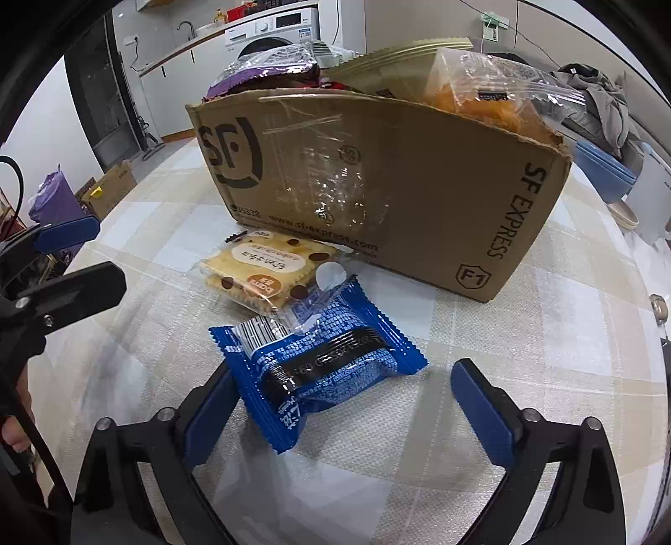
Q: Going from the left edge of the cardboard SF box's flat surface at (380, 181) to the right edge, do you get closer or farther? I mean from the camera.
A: Closer.
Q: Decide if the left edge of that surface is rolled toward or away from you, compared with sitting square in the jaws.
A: Away.
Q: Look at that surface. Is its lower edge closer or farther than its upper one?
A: Farther.
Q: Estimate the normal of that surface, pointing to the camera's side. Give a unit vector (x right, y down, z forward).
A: (-0.44, 0.75, -0.50)
